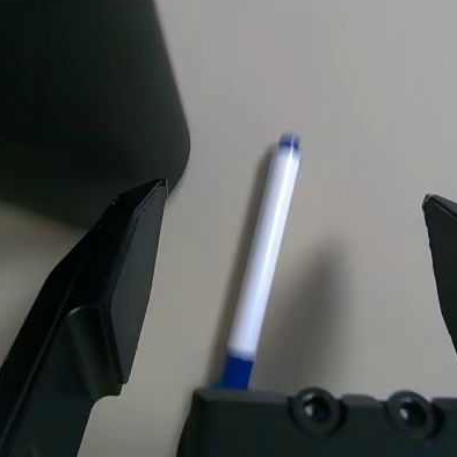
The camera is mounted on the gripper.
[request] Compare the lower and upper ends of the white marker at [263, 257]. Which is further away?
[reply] the upper end
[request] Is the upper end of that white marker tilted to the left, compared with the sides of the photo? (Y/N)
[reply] N
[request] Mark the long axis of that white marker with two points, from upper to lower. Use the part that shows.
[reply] [292, 134] and [232, 390]
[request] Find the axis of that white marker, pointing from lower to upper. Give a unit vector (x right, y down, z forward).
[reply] x=0.25, y=-0.95, z=0.18
